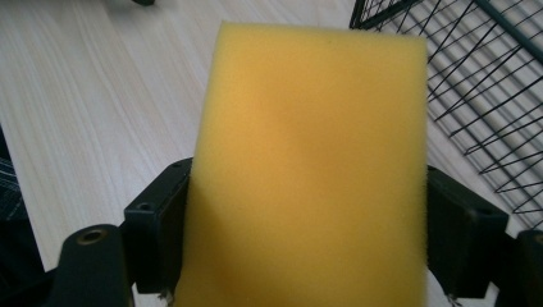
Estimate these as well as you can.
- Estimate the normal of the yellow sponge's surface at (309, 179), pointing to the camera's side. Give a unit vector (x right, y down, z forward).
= [-0.05, -0.16, -0.99]
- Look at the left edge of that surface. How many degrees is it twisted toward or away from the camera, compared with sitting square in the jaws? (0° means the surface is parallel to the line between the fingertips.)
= 4° away
